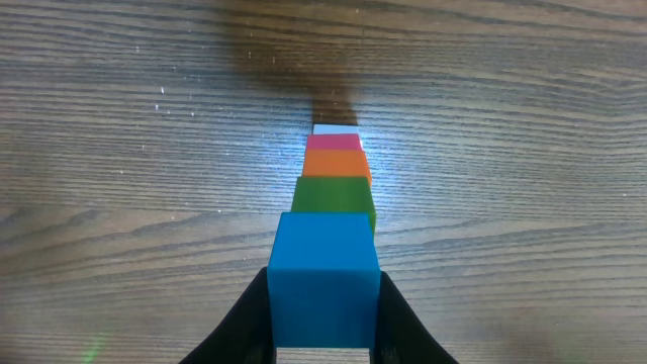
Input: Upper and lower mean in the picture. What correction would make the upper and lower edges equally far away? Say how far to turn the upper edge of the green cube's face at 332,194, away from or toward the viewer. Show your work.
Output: Normal (right, down, forward): x=-0.01, y=-0.81, z=-0.58
Result: turn it 52 degrees toward the viewer
